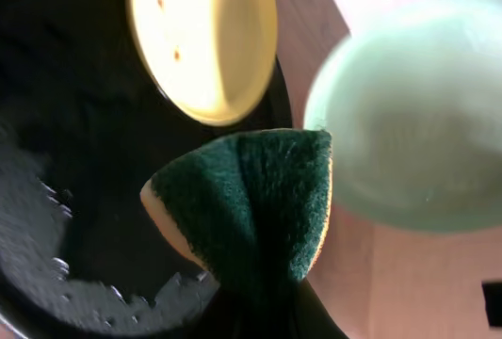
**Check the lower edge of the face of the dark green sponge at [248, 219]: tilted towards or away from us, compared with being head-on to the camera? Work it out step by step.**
Normal (right, down, forward): [-0.09, -0.37, -0.92]
Result: towards us

